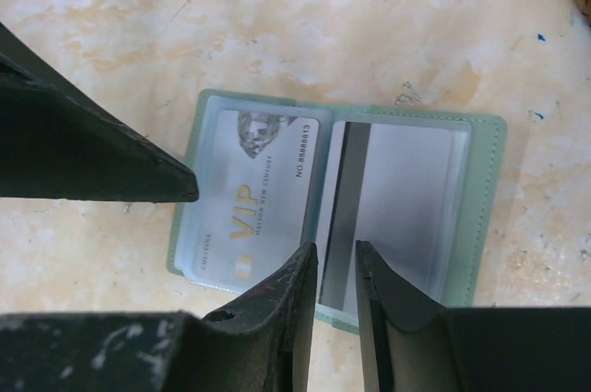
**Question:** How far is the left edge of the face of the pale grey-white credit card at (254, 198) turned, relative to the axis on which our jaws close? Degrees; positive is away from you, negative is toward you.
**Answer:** 16

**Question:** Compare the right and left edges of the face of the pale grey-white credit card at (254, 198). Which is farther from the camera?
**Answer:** left

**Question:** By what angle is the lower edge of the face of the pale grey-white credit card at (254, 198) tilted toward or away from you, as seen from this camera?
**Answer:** toward by 3°

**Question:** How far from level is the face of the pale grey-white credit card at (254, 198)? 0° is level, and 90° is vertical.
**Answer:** 1°

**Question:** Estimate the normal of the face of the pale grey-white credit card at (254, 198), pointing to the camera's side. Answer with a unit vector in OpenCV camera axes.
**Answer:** (-0.40, -0.06, -0.92)

